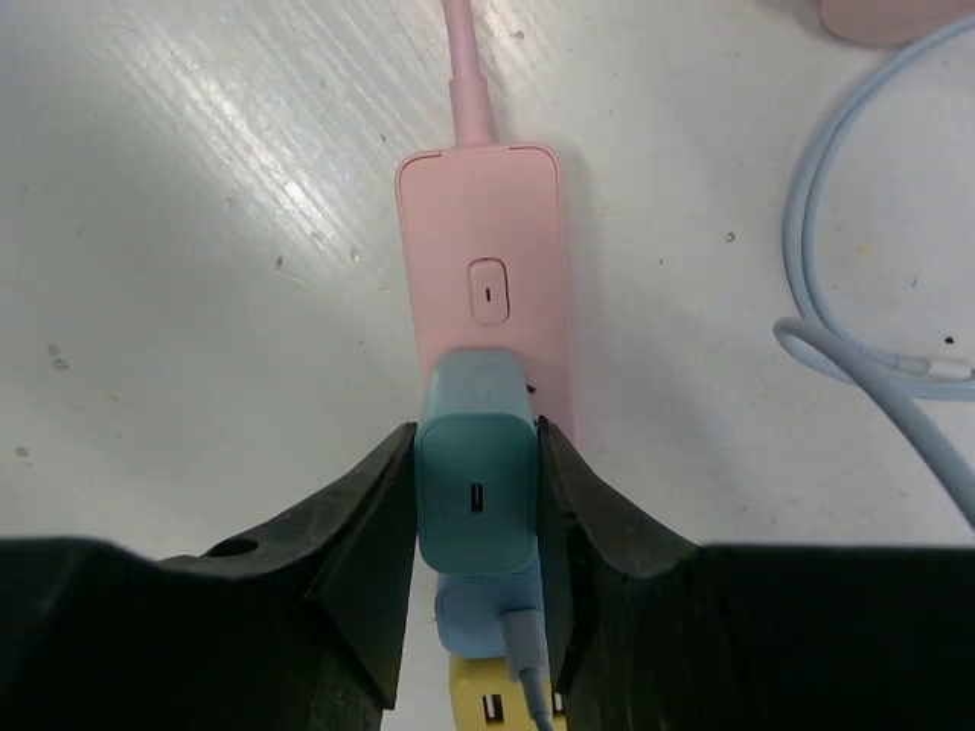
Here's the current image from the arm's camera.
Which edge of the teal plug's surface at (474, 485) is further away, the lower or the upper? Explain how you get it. Normal (right, down, forward): [0.01, 0.26, -0.97]
Result: The lower edge.
